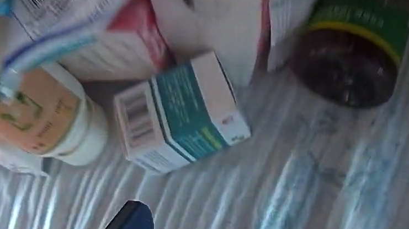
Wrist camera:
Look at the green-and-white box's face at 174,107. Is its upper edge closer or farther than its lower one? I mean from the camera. farther
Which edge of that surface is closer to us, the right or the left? right
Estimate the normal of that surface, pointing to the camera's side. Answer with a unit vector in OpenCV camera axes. [-0.29, -0.35, -0.89]
